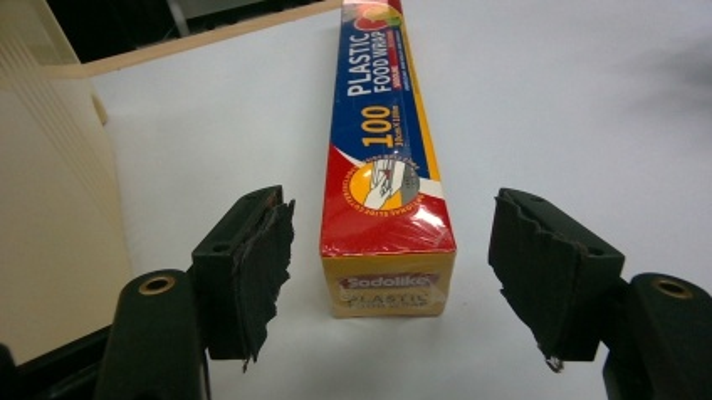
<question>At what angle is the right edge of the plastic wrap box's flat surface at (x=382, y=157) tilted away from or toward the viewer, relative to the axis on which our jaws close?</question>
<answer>4 degrees toward the viewer.</answer>
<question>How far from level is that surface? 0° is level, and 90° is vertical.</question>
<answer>1 degree.</answer>
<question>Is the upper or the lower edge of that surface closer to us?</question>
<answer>The lower edge.</answer>
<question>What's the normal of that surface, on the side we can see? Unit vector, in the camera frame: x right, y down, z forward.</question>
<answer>(-0.07, -0.68, -0.73)</answer>
